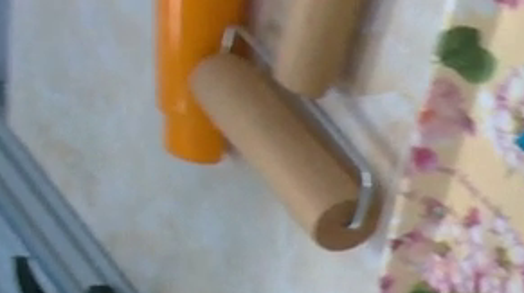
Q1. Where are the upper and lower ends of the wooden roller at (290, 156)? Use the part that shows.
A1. (209, 57) and (359, 243)

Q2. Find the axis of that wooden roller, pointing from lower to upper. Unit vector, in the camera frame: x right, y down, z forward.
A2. x=-0.40, y=-0.59, z=0.70

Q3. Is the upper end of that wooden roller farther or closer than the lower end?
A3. farther

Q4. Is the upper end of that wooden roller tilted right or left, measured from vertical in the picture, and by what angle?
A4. left by 39 degrees

